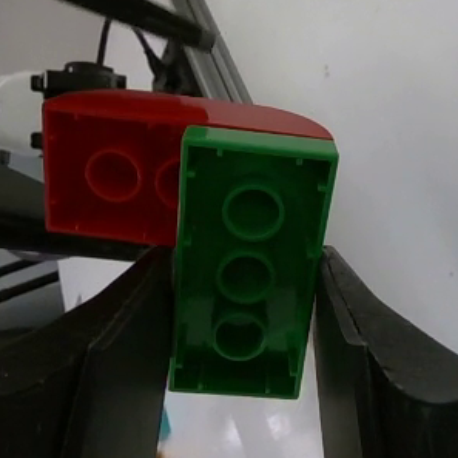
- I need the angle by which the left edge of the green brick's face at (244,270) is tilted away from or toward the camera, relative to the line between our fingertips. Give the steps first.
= Normal (right, down, forward): [-0.02, 0.43, -0.90]
Line between the fingertips: [1.00, 0.01, -0.07]
Result: 3 deg toward the camera
